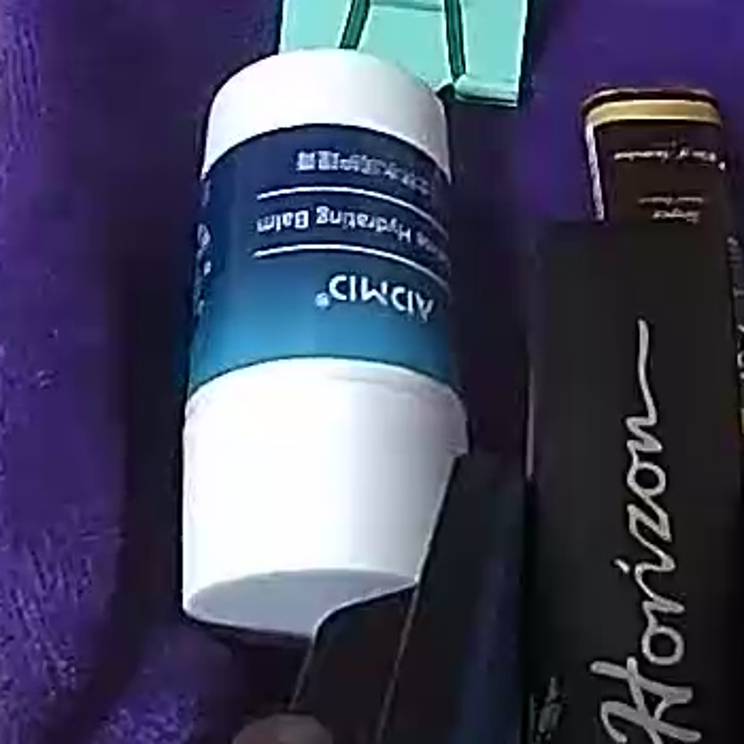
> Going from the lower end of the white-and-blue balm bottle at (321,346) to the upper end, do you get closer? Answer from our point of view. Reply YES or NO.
NO
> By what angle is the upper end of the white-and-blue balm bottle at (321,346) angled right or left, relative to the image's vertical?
right by 1°
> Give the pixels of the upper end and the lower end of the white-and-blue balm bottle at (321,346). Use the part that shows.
(332,42) and (321,649)
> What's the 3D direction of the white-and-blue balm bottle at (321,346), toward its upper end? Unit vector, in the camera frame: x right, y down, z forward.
[0.00, -0.89, 0.45]
